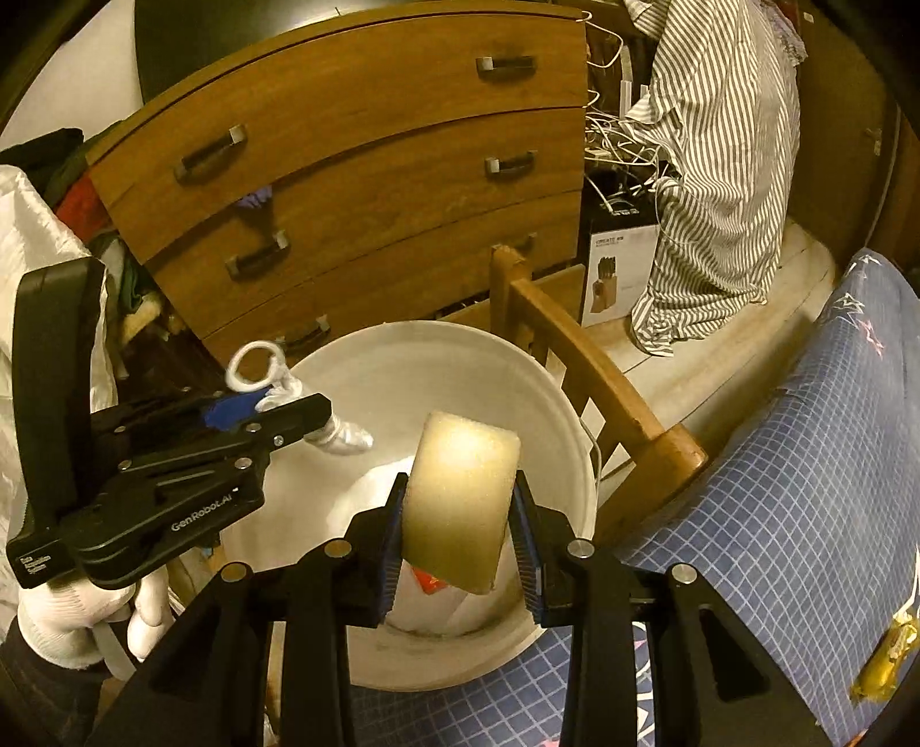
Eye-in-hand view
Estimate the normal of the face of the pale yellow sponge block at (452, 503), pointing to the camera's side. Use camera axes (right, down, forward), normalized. x=-0.06, y=-0.32, z=-0.94
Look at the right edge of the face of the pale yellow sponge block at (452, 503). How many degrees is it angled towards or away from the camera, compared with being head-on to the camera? Towards the camera by 5°
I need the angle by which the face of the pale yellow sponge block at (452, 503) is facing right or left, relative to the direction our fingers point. Left by 4°
